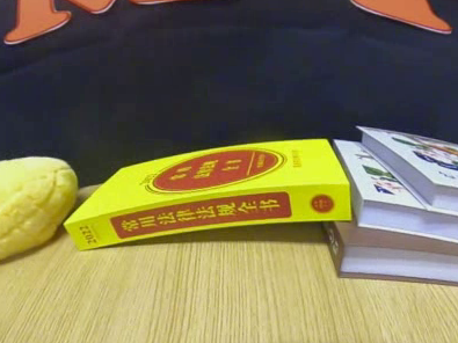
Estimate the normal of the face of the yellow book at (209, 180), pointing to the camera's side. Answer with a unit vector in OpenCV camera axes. [-0.21, -0.93, -0.32]
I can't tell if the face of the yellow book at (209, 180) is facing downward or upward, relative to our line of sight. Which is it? up
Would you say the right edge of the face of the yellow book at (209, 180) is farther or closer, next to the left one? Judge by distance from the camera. closer
